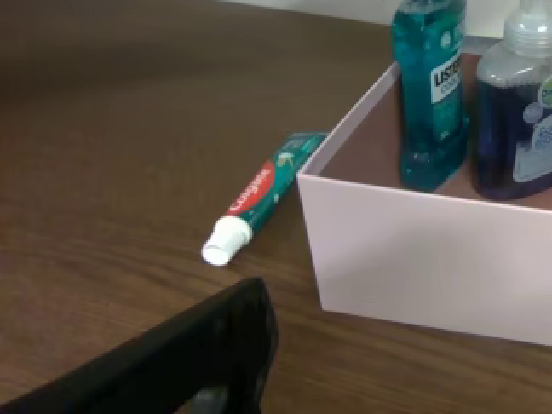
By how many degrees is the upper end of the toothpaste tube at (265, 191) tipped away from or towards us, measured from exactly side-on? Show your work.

Ends: upper (314, 126); lower (211, 263)
Axis, lower to upper (right, down, forward): [0.37, -0.59, 0.71]
Result: 47 degrees away.

